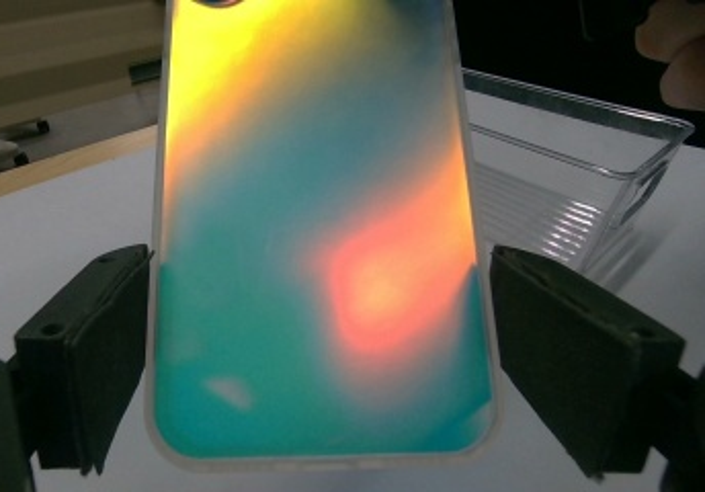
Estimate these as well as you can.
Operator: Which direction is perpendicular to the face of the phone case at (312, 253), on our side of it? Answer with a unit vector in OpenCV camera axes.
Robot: (0.13, -0.27, -0.95)
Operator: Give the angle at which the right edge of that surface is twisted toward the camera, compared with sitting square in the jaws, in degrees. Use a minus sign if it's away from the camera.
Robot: 3
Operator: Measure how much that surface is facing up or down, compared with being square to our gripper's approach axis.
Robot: 33° up
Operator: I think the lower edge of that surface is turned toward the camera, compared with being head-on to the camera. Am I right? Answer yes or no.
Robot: Yes
